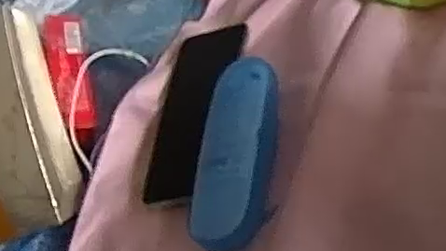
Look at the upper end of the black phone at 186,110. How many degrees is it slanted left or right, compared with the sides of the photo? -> 18° right
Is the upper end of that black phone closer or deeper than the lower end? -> deeper
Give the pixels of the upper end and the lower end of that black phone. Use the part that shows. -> 221,14 and 157,209
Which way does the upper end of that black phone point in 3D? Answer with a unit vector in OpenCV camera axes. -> (0.27, -0.84, 0.48)
